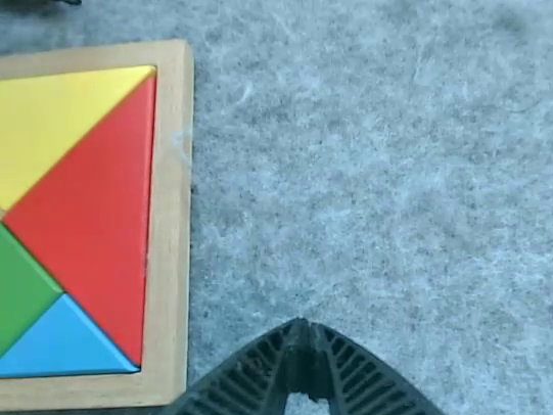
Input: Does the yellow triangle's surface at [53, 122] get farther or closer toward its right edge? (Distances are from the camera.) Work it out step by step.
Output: Normal (right, down, forward): x=-0.18, y=-0.32, z=-0.93
Result: closer
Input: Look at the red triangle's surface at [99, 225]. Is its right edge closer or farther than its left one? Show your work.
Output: Normal (right, down, forward): x=-0.18, y=-0.30, z=-0.94
Result: closer
